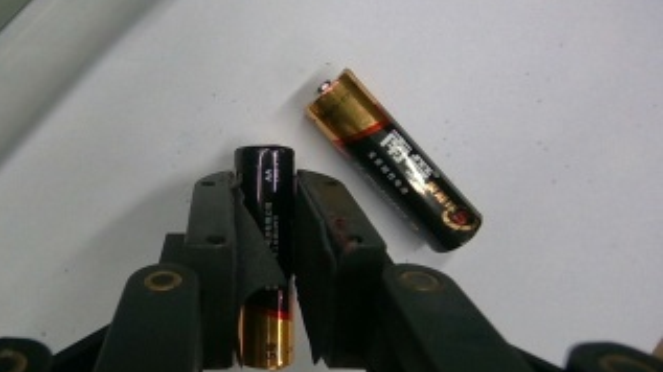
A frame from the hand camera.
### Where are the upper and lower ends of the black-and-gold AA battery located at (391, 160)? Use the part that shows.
(320, 87) and (469, 239)

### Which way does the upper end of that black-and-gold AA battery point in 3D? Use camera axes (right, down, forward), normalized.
(-0.68, -0.72, -0.14)

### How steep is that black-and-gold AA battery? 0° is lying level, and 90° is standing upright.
4 degrees

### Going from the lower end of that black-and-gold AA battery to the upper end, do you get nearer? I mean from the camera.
Yes

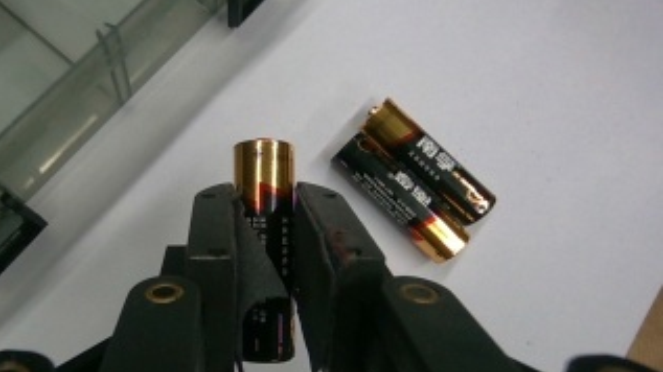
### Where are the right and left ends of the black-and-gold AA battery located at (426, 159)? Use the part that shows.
(486, 213) and (370, 110)

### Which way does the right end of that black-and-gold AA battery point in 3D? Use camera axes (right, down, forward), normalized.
(0.72, 0.69, 0.00)

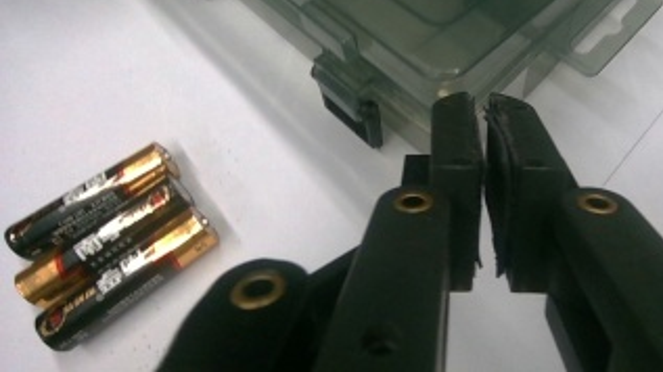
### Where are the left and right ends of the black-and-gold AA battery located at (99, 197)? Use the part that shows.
(15, 251) and (167, 152)

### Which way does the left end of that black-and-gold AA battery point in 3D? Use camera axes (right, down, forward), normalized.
(-0.79, 0.61, -0.04)

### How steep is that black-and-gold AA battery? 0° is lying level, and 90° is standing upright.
0 degrees

